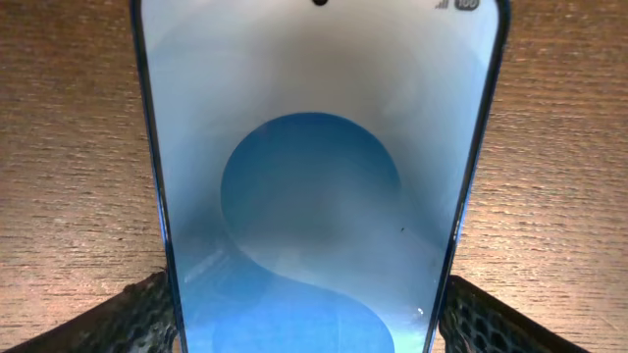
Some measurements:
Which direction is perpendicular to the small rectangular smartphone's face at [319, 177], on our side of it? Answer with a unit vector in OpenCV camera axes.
x=0.01, y=0.34, z=-0.94

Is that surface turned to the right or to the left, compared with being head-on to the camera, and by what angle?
2° to the right.

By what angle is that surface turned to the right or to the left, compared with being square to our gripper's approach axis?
1° to the right.

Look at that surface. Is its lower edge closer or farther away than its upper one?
Farther away.

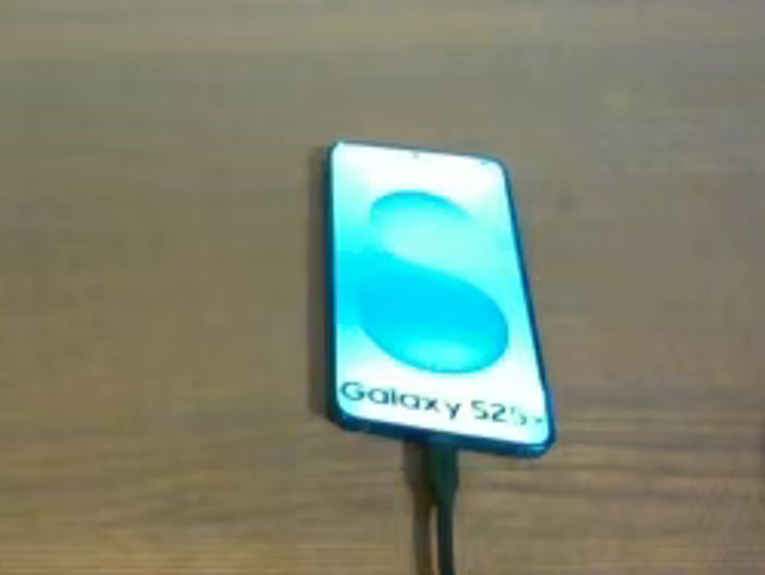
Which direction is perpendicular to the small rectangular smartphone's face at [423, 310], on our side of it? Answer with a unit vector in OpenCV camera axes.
x=0.27, y=-0.67, z=-0.69

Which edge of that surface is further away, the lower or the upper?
The upper edge.

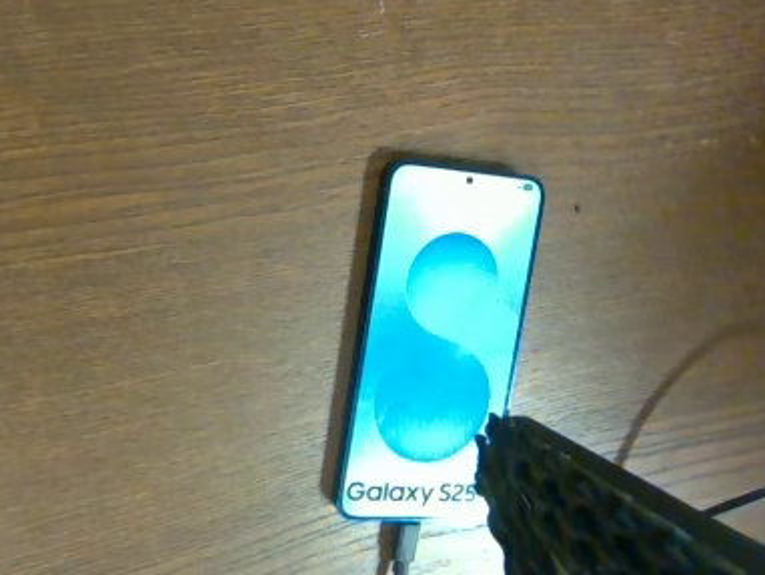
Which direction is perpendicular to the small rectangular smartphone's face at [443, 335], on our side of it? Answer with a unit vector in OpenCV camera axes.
x=0.44, y=0.21, z=-0.87

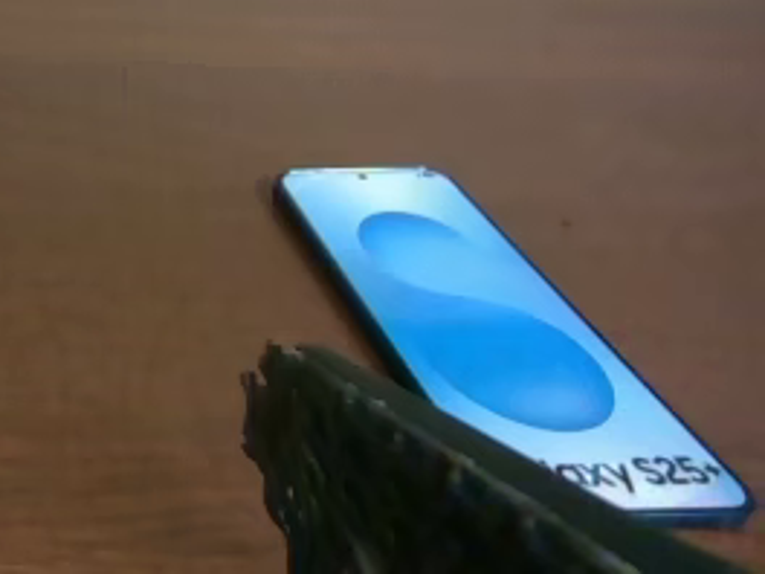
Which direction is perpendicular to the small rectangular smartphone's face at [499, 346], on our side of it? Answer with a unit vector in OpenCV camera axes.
x=0.30, y=-0.73, z=-0.61

